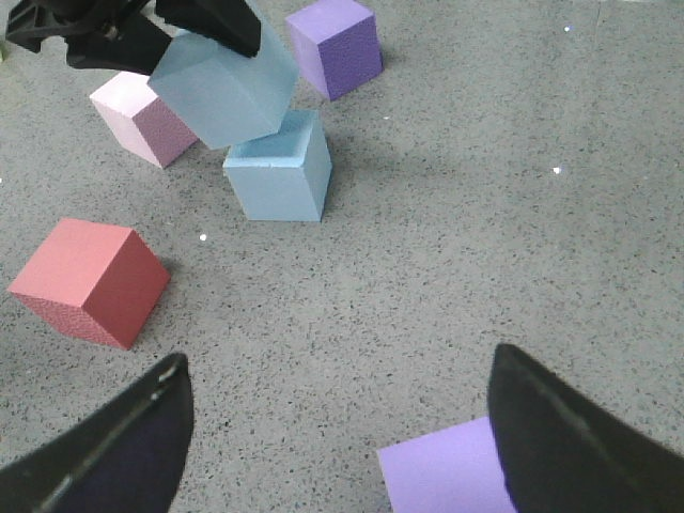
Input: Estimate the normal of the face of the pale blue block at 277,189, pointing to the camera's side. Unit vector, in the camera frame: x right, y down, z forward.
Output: x=-0.17, y=0.82, z=-0.54
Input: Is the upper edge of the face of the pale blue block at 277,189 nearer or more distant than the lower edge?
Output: Nearer.
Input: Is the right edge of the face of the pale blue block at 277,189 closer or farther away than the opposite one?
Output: Closer.
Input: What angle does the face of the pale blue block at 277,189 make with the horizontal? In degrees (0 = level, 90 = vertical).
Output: 89 degrees.
